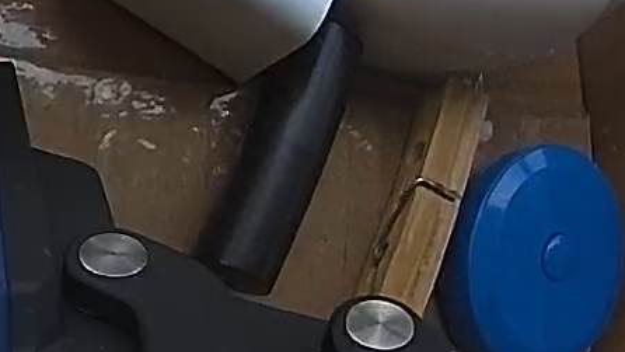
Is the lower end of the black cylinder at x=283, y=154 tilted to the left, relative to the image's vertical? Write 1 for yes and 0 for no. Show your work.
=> Ends: lower x=223, y=284; upper x=336, y=19
Result: 1
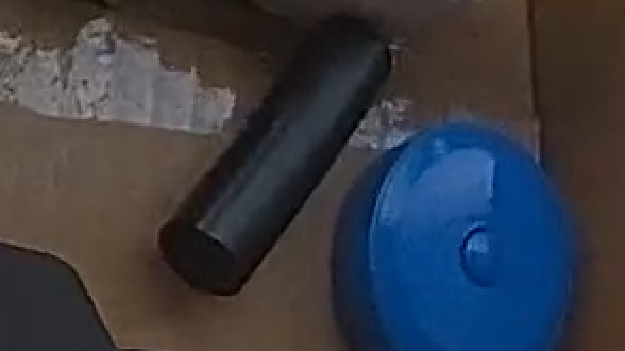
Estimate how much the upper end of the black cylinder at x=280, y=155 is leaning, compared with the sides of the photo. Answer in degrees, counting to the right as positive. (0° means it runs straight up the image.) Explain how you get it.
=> Ends: upper x=368, y=24; lower x=186, y=281
Result: 35
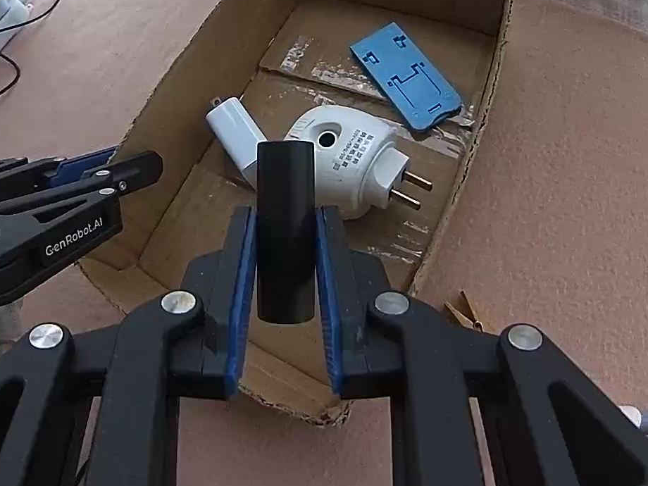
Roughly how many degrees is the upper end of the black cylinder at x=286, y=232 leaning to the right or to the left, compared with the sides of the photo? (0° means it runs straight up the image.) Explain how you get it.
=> Ends: upper x=283, y=141; lower x=289, y=323
Result: to the left by 2 degrees
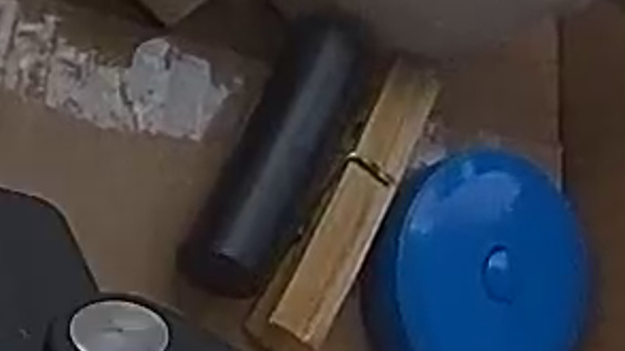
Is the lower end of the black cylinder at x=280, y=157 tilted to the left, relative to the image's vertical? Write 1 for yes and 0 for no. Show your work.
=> Ends: lower x=212, y=292; upper x=342, y=19
Result: 1
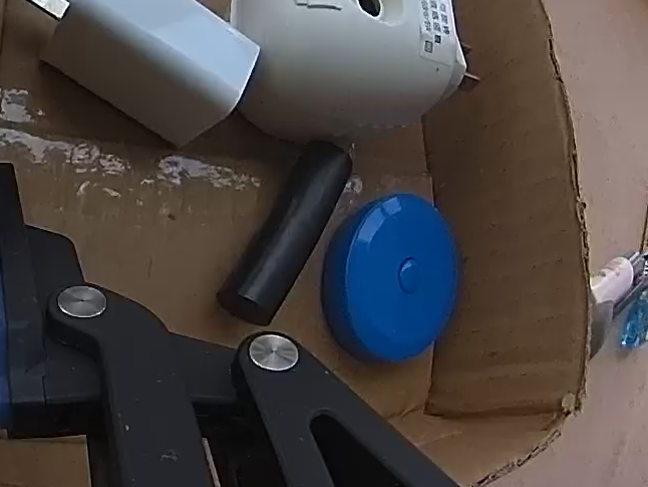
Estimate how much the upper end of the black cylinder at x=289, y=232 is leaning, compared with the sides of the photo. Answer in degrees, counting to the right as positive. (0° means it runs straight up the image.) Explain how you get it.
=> Ends: upper x=335, y=143; lower x=237, y=318
Result: 29
